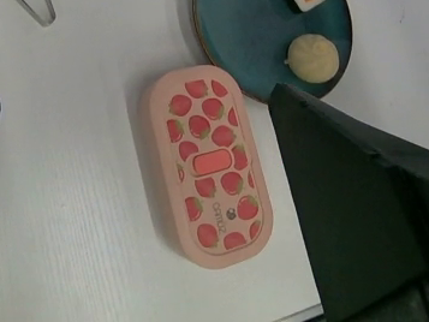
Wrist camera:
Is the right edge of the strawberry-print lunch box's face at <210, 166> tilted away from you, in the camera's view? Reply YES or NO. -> YES
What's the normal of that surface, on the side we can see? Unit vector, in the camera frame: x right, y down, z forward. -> [0.46, -0.03, -0.89]
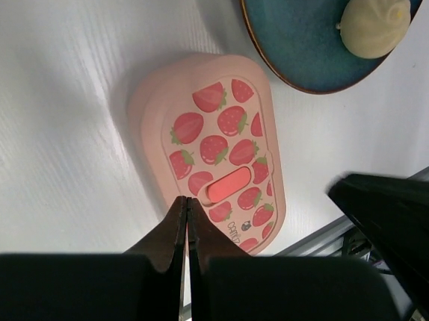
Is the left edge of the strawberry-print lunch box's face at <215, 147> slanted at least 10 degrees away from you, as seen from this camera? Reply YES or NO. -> NO
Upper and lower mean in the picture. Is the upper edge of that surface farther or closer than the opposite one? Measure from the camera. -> closer
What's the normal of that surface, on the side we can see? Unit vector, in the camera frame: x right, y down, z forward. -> [0.51, 0.37, -0.78]
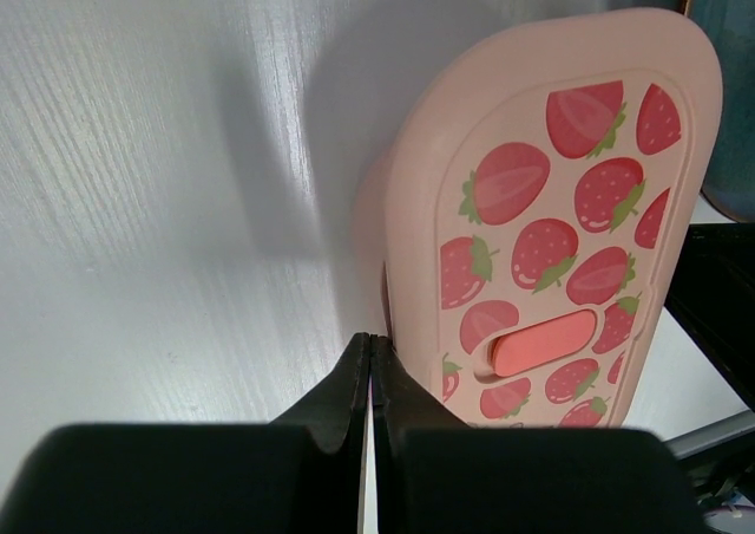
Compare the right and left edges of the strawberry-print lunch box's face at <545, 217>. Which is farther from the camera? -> right
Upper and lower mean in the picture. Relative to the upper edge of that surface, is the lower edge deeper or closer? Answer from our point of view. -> deeper
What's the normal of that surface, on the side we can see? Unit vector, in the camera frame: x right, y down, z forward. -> [0.32, 0.45, -0.83]
